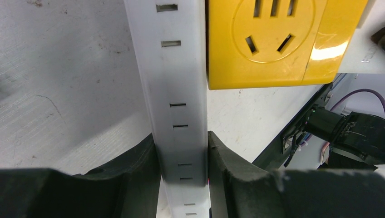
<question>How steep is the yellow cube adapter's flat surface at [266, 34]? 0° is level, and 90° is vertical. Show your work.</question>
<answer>Normal (right, down, forward): x=-0.01, y=0.52, z=-0.86
Up: x=0.61, y=0.40, z=-0.68
Result: 38 degrees.</answer>
